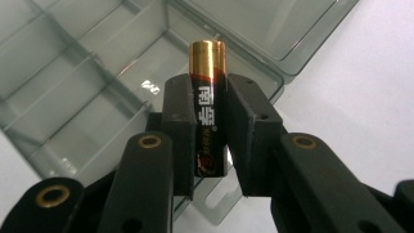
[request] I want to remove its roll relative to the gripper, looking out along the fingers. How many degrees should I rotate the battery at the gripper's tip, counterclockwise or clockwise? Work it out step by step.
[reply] Ends: upper (207, 40); lower (212, 177)
Axis, lower to upper (right, down, forward): (-0.02, -0.99, 0.12)
Fingers: (-0.09, -0.41, 0.91)
Result: Turn it 1 degree clockwise.
